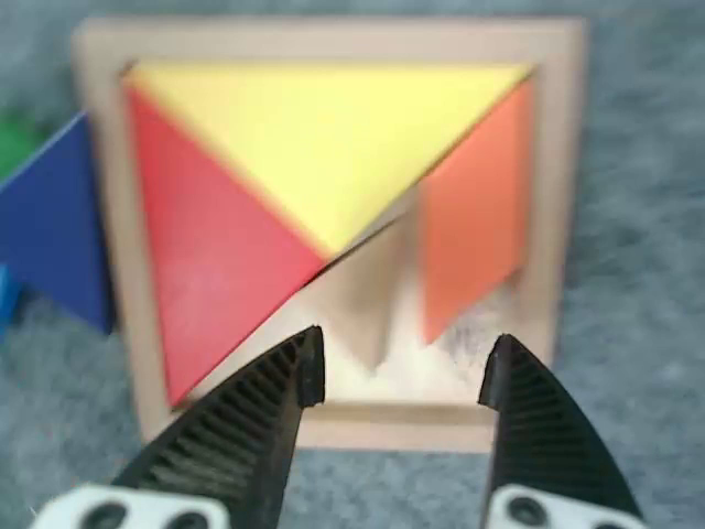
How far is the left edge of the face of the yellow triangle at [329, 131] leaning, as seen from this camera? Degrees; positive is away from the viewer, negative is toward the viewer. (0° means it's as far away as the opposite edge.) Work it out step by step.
Normal (right, down, forward): [-0.09, 0.33, -0.94]
Result: 8
